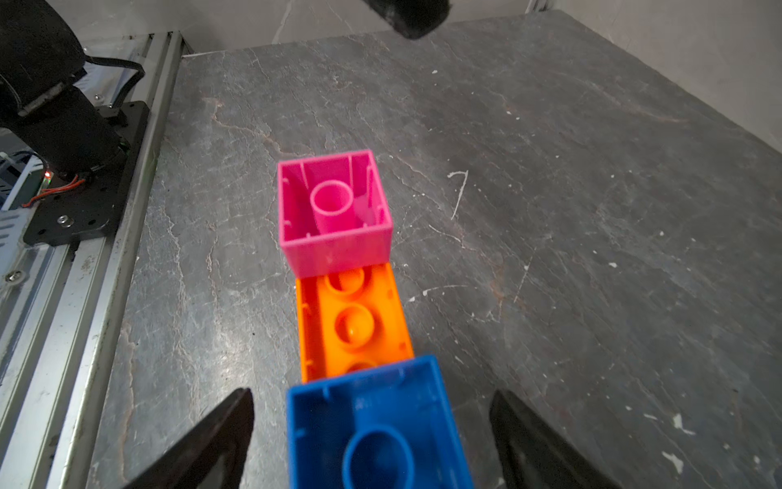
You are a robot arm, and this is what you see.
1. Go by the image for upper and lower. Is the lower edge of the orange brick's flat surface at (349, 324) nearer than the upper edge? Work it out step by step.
Normal (right, down, forward): (0.06, -0.48, -0.87)
Result: Yes.
